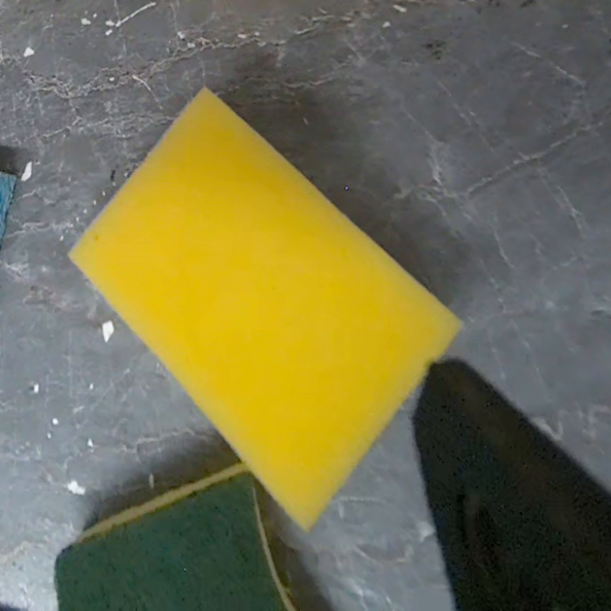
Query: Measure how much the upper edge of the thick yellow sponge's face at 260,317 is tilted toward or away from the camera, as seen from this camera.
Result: 6 degrees toward
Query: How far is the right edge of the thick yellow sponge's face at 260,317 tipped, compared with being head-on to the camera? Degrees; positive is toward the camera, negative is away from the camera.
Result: 4
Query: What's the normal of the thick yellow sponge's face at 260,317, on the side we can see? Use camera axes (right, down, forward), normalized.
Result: (-0.02, 0.09, -1.00)
